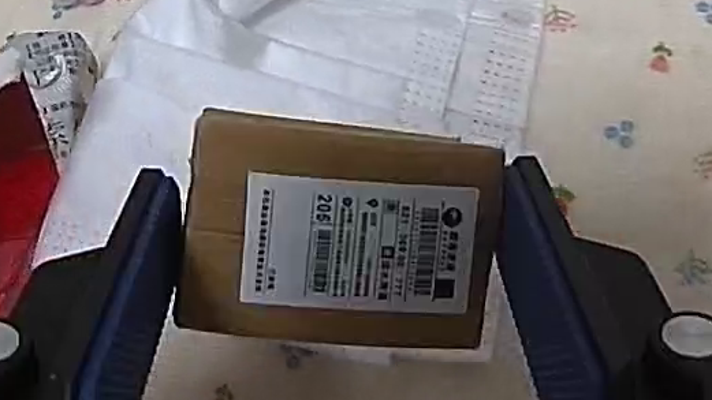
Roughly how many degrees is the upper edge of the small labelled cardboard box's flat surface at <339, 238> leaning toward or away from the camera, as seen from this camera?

Toward the camera by 4°.

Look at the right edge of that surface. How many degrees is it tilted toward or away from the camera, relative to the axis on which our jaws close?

Away from the camera by 10°.

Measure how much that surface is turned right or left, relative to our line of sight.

Right by 10°.

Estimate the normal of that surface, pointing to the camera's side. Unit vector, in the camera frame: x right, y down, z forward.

(0.20, 0.02, -0.98)

